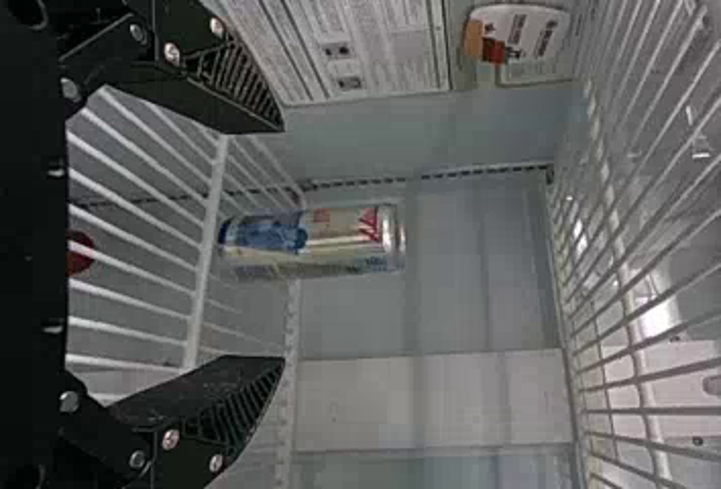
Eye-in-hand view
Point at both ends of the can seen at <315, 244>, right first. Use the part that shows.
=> <404, 238> and <218, 251>
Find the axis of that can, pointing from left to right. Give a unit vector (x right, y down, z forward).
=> [0.97, -0.07, -0.21]
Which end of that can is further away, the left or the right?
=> Left
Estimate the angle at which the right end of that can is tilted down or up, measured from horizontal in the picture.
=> Up by 4°
